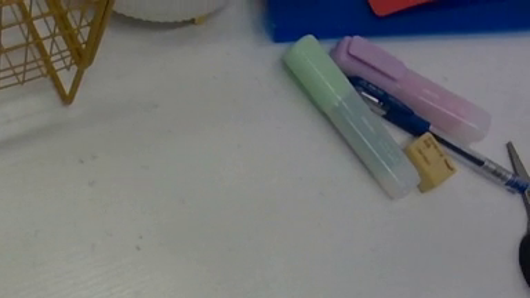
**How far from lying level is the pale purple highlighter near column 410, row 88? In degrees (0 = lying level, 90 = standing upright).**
4°

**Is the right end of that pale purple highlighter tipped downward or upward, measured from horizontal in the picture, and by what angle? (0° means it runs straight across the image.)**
down by 33°

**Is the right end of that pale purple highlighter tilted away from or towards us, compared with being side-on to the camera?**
away

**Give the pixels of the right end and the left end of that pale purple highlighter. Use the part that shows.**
column 484, row 136 and column 339, row 41

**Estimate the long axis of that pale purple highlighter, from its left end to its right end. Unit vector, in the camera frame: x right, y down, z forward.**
(0.81, 0.50, 0.30)

